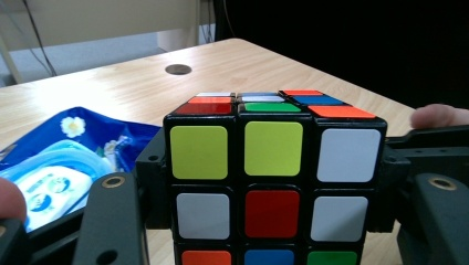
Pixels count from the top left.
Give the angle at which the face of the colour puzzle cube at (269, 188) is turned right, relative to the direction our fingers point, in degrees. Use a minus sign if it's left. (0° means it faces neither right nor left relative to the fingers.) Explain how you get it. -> Normal (right, down, forward): [-0.05, 0.25, -0.97]
Fingers: [0.00, -0.30, 0.95]
Result: -3
